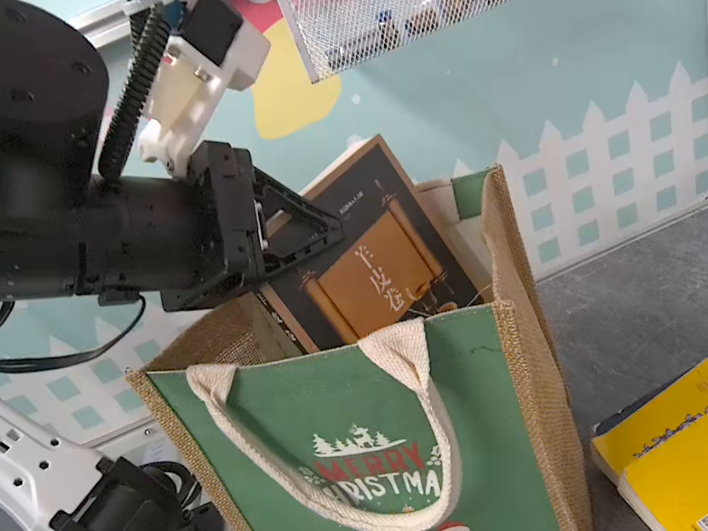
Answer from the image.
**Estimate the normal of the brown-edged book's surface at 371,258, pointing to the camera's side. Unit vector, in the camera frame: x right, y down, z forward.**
(0.51, -0.26, -0.82)

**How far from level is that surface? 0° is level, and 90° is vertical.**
67 degrees

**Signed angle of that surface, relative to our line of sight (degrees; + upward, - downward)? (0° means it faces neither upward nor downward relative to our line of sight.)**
18

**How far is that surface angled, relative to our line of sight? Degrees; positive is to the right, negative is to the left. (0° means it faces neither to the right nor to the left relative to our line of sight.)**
34

